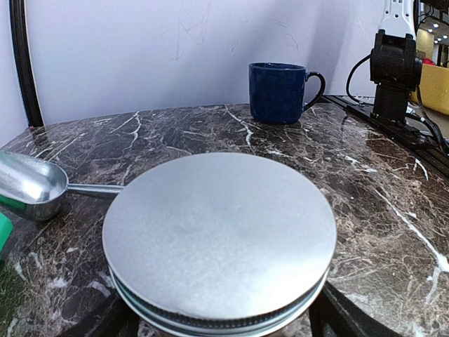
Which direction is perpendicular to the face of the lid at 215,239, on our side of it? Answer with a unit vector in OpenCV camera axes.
[-0.01, -0.82, -0.57]
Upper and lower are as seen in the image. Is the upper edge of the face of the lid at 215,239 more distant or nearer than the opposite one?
more distant
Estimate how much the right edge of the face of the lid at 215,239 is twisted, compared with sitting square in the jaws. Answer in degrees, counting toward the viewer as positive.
0
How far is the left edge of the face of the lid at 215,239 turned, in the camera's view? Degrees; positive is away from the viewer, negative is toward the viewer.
2
